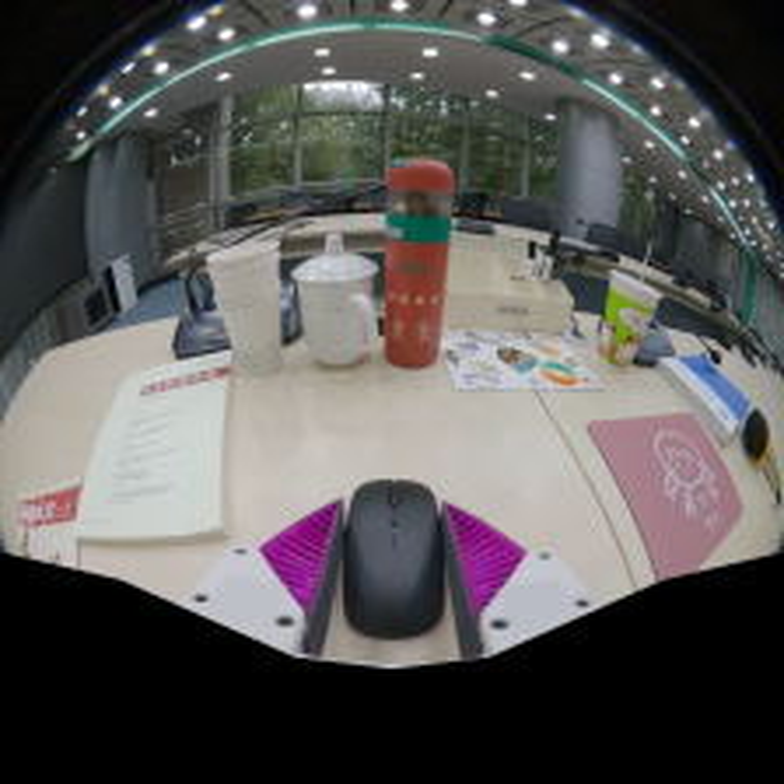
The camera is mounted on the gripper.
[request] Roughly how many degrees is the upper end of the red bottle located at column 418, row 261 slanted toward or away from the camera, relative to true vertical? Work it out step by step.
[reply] Ends: upper column 424, row 159; lower column 410, row 366
Axis, lower to upper (right, down, forward): [0.04, -0.82, -0.57]
Up: [0.03, -0.79, -0.62]
Result: 4° away from the camera.
